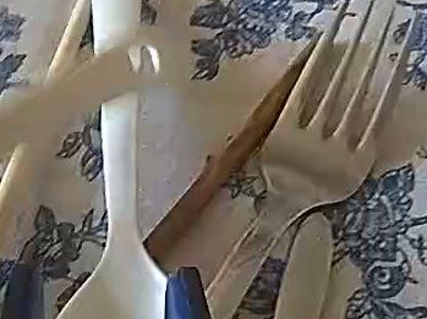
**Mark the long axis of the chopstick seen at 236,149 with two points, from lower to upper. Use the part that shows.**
148,258 and 321,38

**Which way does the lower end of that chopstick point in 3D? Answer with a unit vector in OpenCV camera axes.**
(-0.54, 0.67, -0.52)

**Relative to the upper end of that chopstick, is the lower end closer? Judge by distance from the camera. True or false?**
true

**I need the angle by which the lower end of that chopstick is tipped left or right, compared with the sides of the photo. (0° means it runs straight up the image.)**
left by 38°

